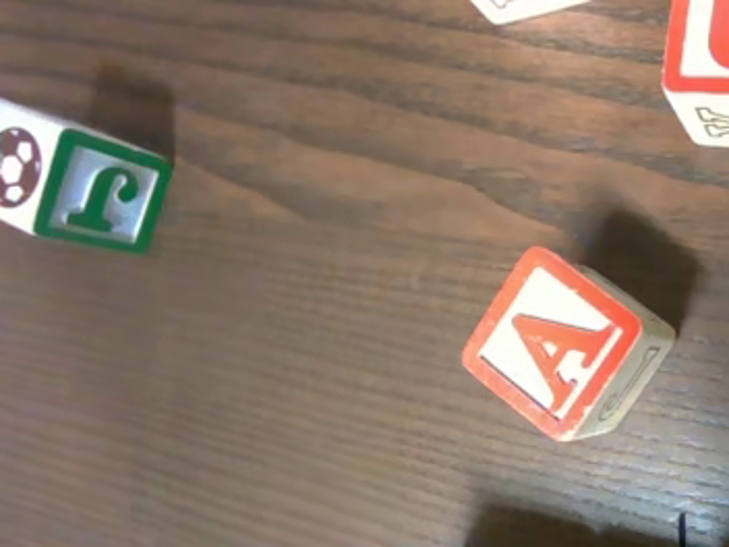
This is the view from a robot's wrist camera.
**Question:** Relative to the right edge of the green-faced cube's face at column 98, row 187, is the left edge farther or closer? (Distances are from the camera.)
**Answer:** Closer.

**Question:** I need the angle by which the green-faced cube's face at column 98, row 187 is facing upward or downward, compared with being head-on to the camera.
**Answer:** 17° down.

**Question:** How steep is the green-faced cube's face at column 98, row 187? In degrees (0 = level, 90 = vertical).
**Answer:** 89°.

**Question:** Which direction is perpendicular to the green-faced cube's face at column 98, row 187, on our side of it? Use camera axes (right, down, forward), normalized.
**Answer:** [0.73, 0.32, -0.61]

